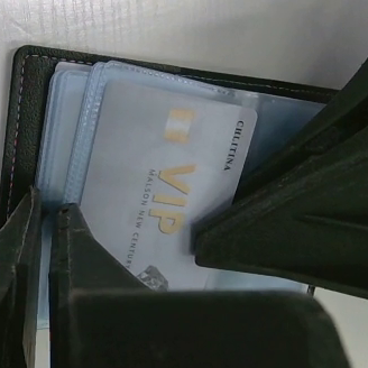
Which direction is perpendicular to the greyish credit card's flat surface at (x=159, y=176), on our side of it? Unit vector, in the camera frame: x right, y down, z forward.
(0.34, 0.31, -0.89)

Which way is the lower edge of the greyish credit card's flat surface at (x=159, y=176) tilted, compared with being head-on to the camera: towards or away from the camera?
Away.

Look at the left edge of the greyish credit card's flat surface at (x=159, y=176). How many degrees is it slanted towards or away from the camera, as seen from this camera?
Towards by 18 degrees.

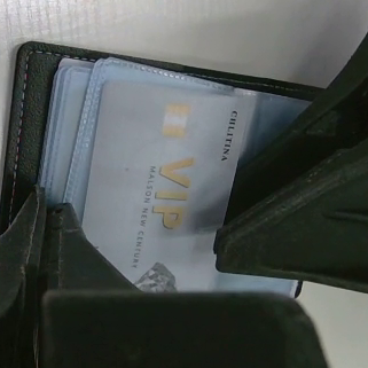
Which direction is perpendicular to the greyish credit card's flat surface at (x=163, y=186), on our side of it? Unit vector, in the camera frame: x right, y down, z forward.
(0.44, 0.30, -0.85)

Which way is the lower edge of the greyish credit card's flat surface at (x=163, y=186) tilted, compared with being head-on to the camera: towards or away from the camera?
Away.

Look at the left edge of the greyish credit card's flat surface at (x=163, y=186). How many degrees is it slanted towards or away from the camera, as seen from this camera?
Towards by 25 degrees.

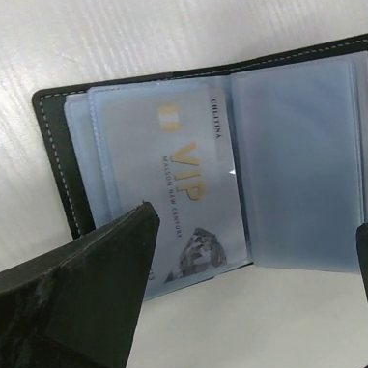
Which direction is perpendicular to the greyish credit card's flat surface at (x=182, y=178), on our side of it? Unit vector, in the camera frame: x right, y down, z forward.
(0.14, 0.15, -0.98)

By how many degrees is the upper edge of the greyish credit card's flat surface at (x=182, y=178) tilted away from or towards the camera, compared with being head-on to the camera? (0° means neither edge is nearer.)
Towards by 8 degrees.

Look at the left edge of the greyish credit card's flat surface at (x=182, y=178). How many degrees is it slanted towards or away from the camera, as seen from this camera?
Towards by 8 degrees.

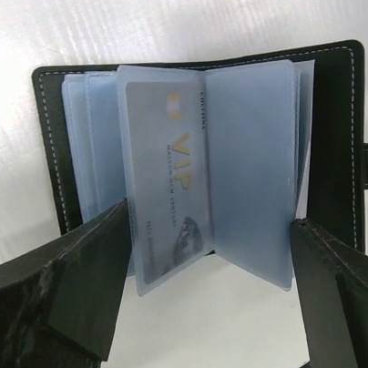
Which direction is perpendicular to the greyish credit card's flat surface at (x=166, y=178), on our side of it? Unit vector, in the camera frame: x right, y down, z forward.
(0.69, 0.14, -0.71)

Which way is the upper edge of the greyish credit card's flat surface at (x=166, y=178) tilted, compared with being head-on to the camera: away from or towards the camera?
Towards.

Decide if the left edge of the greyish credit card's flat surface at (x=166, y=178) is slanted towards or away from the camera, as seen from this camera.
Towards.

